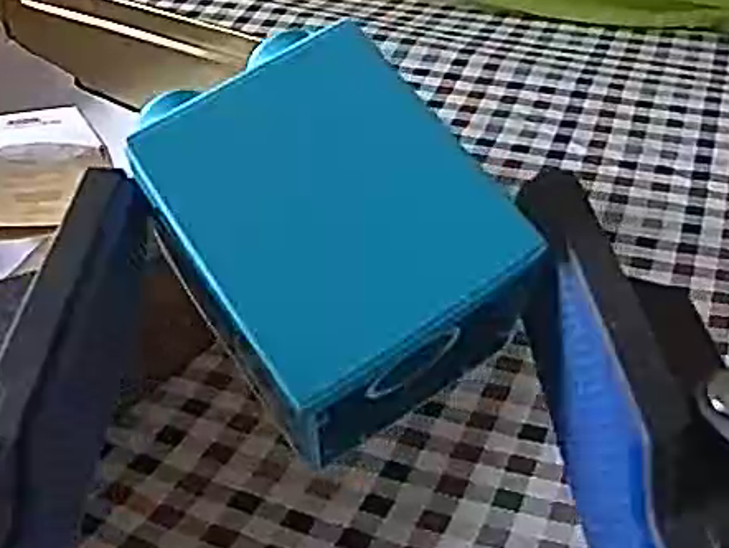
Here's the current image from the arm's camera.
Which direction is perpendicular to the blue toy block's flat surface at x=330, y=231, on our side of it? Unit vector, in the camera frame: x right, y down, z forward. (0.02, -0.37, -0.93)
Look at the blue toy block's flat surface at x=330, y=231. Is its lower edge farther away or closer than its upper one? closer
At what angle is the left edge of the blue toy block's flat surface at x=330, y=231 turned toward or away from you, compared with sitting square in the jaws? away from me by 1°
